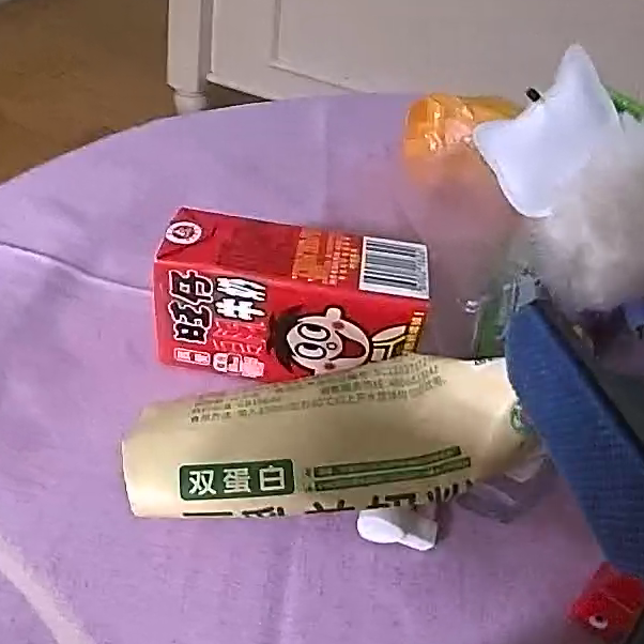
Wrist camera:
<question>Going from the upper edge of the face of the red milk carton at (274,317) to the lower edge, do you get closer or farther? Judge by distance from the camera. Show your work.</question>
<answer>Normal (right, down, forward): x=-0.09, y=0.68, z=-0.73
Result: Farther.</answer>
